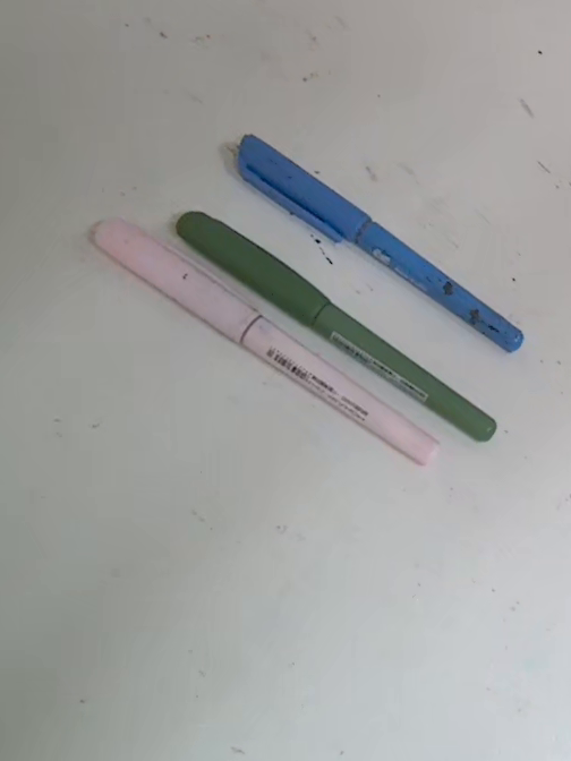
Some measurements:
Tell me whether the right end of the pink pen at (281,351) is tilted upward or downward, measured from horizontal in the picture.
downward
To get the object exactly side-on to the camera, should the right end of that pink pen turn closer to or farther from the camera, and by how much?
turn it 13 deg farther from the camera
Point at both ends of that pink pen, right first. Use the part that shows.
(434,456) and (97,223)
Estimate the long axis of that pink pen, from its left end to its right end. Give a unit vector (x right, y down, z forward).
(0.80, 0.57, -0.19)
